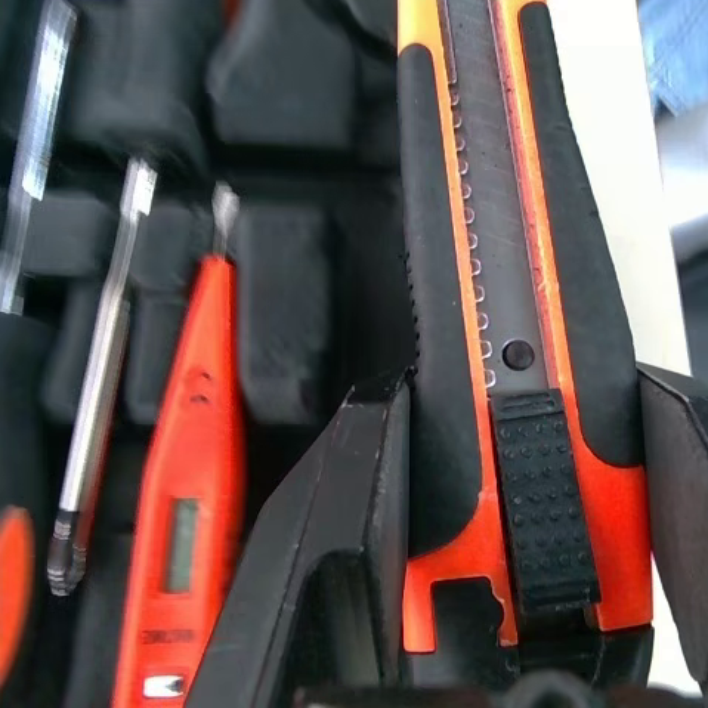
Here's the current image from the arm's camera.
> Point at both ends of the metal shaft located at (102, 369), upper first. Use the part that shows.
(142, 160) and (60, 594)
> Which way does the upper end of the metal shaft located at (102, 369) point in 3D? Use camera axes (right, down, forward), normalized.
(0.08, -0.97, 0.24)
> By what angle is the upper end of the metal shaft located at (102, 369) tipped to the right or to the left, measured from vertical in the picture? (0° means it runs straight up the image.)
to the right by 11 degrees
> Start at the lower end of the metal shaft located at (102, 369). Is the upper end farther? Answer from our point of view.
yes
